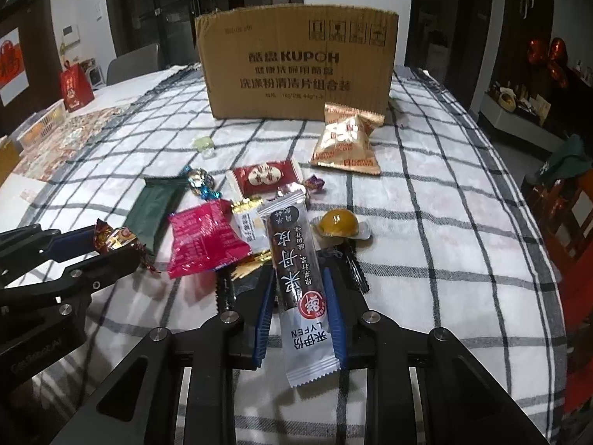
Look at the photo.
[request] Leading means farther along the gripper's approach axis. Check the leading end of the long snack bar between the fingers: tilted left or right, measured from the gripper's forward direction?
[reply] left
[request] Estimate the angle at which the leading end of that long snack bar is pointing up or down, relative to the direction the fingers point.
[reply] 30° up
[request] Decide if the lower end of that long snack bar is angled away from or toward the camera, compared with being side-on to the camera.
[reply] toward
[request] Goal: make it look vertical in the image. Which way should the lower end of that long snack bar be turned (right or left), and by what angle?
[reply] turn it 9° left
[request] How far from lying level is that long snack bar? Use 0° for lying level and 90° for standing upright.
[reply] 3°
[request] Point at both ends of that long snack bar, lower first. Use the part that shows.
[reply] (314,384) and (283,189)
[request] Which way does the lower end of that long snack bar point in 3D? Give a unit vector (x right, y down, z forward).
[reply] [0.13, 0.75, -0.65]
